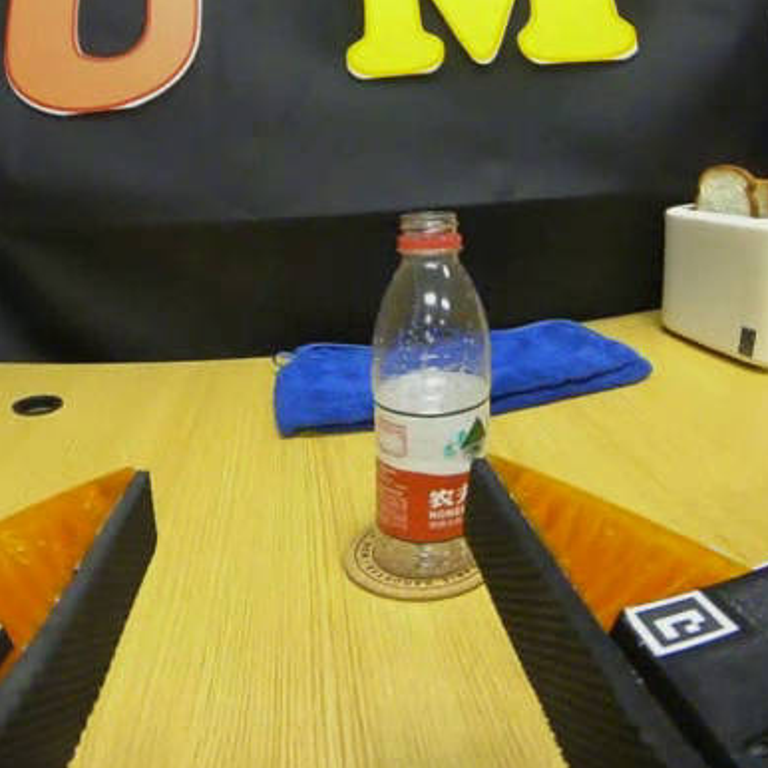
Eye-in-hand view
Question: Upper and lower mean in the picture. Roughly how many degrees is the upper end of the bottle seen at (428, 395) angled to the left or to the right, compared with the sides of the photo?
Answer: 4° to the right

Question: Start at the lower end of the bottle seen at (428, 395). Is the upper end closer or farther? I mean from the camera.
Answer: closer

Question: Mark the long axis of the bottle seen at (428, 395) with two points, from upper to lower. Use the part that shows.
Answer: (436, 211) and (411, 578)

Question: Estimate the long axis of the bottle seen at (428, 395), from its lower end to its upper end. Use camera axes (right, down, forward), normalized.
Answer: (0.04, -0.97, -0.26)

